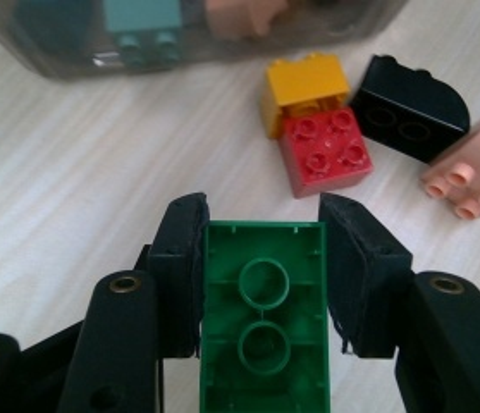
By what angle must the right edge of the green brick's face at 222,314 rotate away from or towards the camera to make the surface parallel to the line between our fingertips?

turn it towards the camera by 2 deg

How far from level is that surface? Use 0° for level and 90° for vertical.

2 deg

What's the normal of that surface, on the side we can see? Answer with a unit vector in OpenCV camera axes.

[0.06, -0.24, -0.97]

